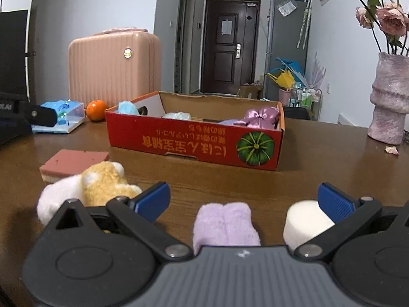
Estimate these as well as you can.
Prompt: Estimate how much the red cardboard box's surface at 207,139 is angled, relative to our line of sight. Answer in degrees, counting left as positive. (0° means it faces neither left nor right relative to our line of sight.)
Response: 17

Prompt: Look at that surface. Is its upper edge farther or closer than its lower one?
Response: Closer.

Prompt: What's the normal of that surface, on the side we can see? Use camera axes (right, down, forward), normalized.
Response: (-0.28, 0.45, -0.85)

